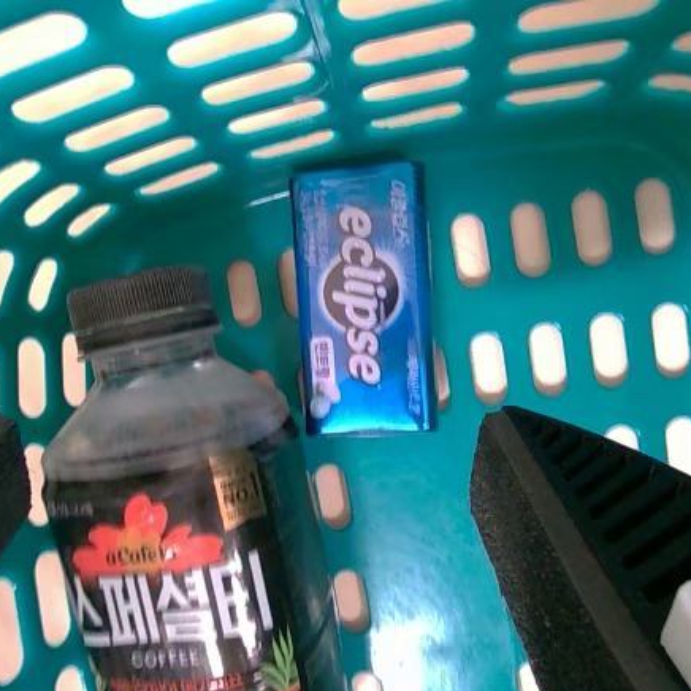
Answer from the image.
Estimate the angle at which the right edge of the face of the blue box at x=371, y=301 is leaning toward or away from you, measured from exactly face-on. 3 degrees toward
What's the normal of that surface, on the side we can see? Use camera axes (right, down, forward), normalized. x=-0.10, y=0.04, z=-0.99
